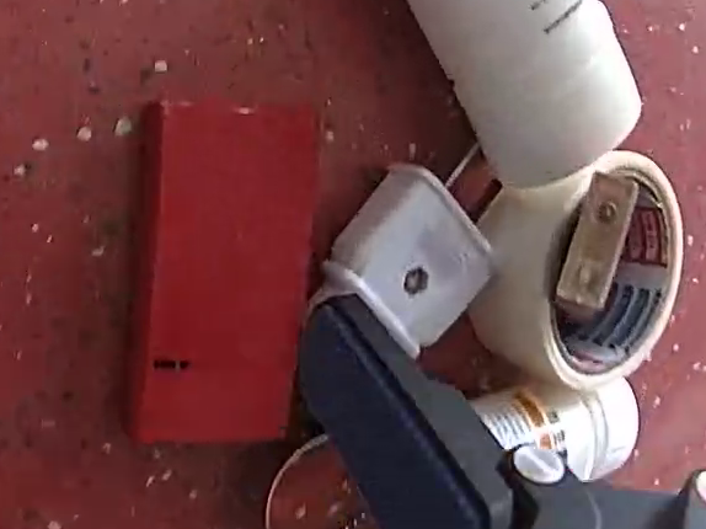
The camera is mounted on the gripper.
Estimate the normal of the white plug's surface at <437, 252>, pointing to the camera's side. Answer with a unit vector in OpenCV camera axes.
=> x=0.37, y=0.26, z=-0.89
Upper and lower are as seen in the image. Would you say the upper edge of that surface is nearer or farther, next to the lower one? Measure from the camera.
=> Nearer
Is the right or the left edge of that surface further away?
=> The right edge
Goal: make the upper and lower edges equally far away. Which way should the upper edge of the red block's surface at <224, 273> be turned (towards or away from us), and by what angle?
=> Turn it away from us by 10 degrees
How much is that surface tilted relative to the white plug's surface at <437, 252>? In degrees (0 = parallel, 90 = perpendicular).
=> 8 degrees
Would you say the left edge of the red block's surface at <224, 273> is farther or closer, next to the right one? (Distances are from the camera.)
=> Closer
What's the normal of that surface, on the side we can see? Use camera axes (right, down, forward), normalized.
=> x=0.46, y=0.15, z=-0.88
